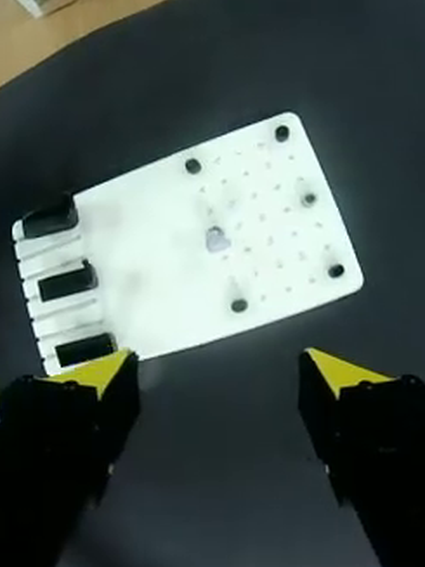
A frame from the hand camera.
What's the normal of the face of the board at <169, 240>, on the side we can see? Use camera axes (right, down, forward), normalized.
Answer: (-0.19, 0.00, -0.98)
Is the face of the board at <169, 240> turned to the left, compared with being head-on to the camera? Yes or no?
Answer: Yes.
